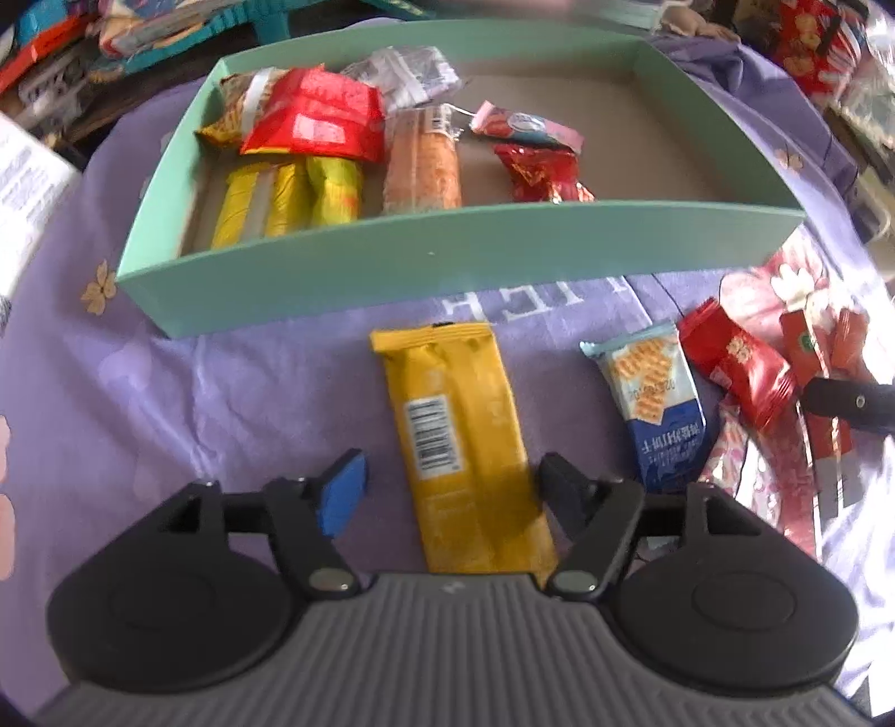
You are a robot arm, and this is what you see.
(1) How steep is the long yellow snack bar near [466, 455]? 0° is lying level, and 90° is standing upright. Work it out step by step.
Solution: Ends: lower [501, 594]; upper [431, 314]
Axis, upper to lower (right, down, forward): (0.23, 0.91, -0.36)
Up: (0.02, -0.41, -0.91)
Result: 2 deg.
